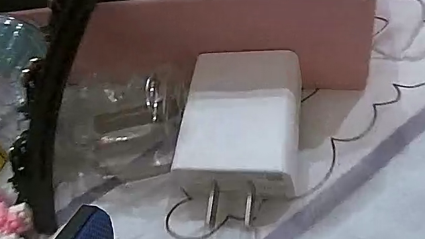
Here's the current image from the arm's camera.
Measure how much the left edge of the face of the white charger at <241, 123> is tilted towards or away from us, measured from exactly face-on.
10 degrees away from us
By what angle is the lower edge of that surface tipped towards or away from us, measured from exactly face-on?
34 degrees towards us
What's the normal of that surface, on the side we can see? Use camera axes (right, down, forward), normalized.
x=-0.20, y=-0.56, z=-0.80
